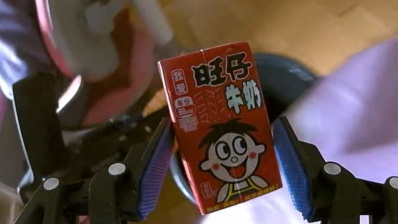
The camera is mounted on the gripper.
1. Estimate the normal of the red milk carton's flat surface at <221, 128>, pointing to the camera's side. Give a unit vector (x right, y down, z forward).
x=0.08, y=-0.01, z=-1.00
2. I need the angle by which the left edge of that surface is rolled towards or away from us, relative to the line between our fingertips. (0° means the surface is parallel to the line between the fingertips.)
towards us by 10°
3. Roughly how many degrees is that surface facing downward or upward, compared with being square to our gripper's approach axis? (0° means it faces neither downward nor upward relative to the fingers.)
upward by 26°
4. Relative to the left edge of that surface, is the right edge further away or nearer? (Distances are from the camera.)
further away
